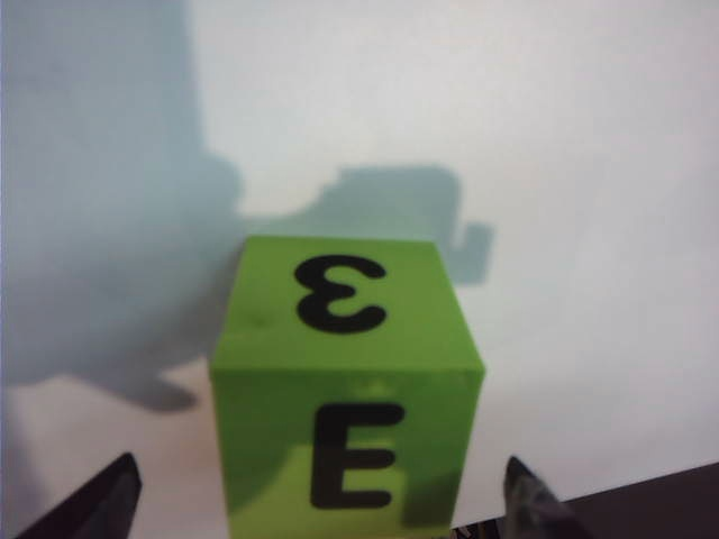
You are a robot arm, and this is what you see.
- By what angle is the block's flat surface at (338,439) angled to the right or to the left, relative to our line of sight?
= 4 degrees to the right
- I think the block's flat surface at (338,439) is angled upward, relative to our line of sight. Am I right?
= Nope
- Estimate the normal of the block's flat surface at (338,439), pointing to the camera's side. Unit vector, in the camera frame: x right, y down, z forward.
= [0.07, 0.47, -0.88]
